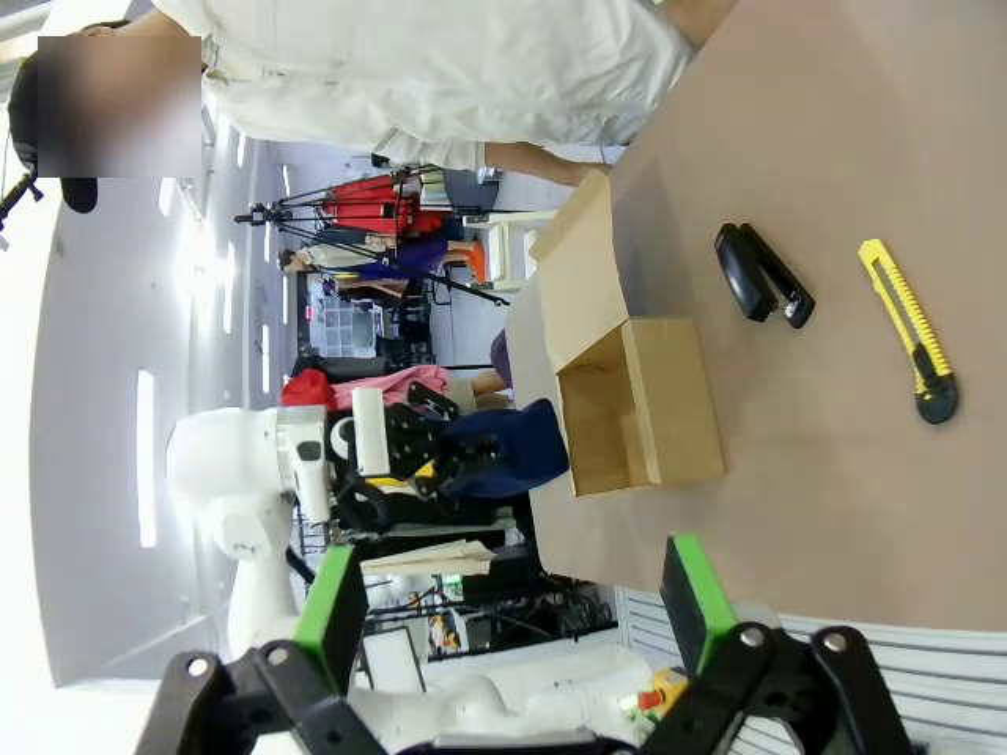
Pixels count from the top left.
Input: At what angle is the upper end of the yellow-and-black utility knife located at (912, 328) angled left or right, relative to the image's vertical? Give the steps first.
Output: Ends: upper (869, 239); lower (948, 419)
Result: left by 24 deg
